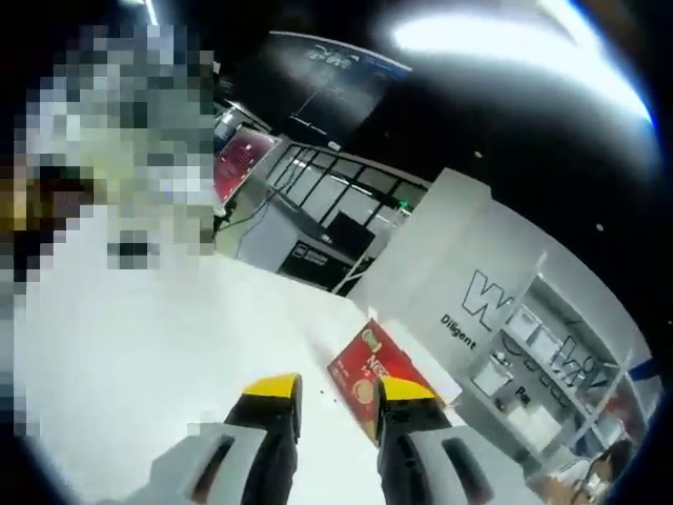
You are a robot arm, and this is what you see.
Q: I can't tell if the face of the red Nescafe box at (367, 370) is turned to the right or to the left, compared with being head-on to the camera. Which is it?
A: to the left
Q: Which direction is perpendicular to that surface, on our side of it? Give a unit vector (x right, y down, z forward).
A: (-0.67, -0.38, -0.64)
